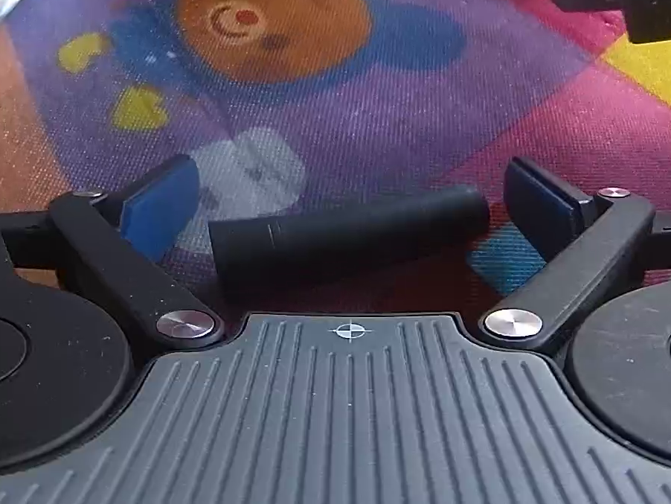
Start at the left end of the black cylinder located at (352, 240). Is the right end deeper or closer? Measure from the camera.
Deeper
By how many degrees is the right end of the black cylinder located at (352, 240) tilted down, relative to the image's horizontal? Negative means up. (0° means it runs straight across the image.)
-13
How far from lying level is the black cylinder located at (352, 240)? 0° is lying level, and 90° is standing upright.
7°
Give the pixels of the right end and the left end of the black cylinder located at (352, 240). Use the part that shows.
(487, 205) and (215, 267)
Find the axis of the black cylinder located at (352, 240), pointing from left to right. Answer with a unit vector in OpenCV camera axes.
(0.93, -0.22, 0.30)
